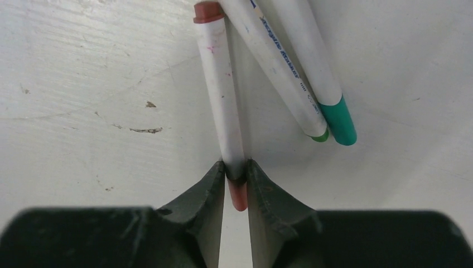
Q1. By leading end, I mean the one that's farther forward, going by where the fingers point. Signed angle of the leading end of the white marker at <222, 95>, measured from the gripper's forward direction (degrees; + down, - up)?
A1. -73

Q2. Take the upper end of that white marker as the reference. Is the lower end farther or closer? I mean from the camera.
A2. Farther.

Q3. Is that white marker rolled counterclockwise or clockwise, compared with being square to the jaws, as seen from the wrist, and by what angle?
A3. 8 degrees counterclockwise.

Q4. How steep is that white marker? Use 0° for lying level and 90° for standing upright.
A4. 0 degrees.

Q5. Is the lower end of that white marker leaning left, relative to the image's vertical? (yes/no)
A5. No.

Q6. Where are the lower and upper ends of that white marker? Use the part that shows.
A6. <238, 179> and <205, 1>

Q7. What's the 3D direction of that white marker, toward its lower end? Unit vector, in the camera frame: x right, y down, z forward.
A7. [0.14, 0.83, 0.54]

